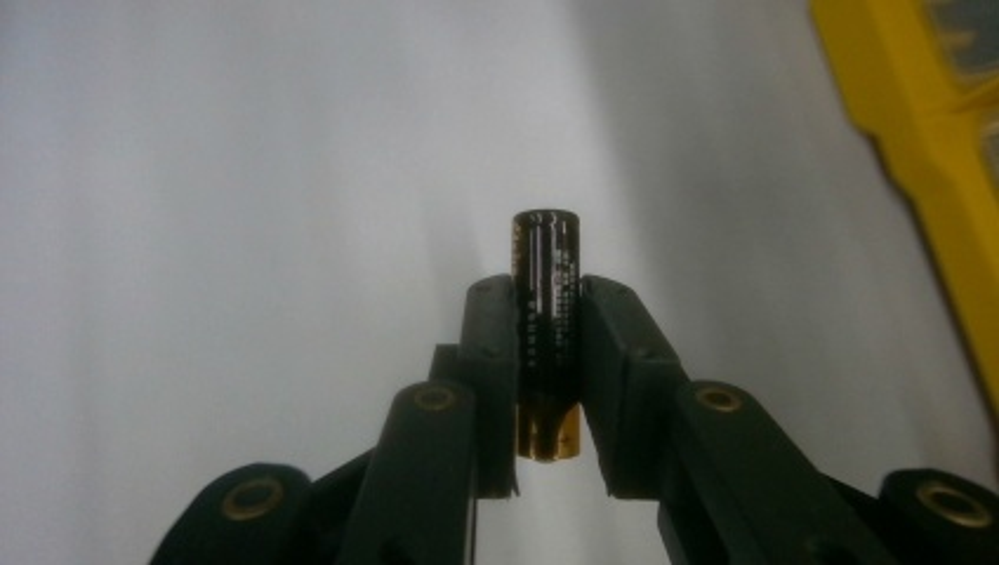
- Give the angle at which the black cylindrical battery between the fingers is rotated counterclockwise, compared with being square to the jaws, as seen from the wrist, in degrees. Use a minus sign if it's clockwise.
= 2
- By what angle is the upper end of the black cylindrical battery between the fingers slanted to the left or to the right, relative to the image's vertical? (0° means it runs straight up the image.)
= Left by 1 degree.
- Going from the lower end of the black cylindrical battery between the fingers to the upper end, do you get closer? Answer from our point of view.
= Yes.
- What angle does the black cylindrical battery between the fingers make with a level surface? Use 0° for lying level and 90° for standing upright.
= 17 degrees.
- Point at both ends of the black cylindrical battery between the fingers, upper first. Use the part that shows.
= (544, 210) and (549, 460)
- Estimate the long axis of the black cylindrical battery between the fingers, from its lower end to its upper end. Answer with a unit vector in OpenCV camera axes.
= x=-0.03, y=-1.00, z=-0.09
